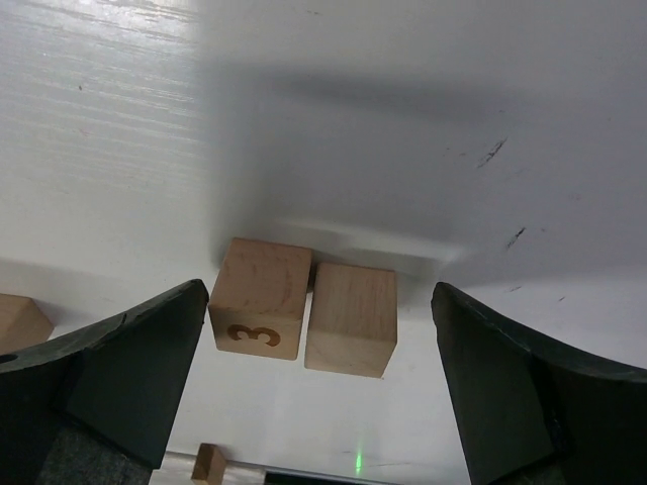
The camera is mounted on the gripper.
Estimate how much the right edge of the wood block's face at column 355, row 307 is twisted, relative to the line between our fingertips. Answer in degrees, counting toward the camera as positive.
-7

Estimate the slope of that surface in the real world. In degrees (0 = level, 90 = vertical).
88°

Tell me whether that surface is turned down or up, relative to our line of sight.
up

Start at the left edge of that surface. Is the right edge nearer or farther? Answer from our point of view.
farther

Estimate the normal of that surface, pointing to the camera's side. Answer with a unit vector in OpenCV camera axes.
(0.11, -0.67, -0.73)

